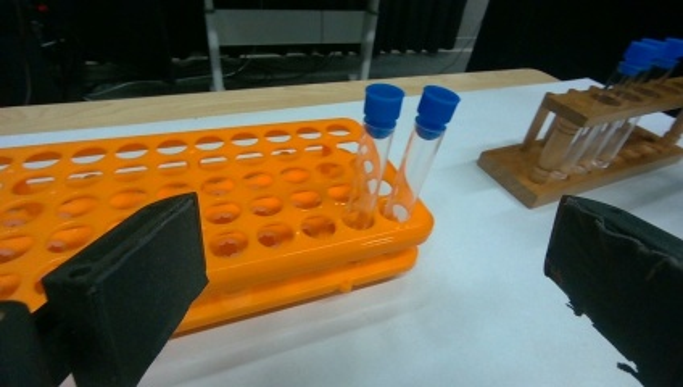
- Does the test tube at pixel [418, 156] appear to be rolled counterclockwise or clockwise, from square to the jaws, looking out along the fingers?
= clockwise
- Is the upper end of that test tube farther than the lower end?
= no
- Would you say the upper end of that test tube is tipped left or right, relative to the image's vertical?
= right
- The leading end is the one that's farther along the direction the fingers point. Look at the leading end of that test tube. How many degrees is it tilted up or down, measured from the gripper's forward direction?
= down by 62 deg
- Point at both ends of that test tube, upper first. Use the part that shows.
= [445, 88] and [393, 220]
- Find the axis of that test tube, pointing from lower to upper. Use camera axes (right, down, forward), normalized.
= x=0.15, y=-0.70, z=-0.70
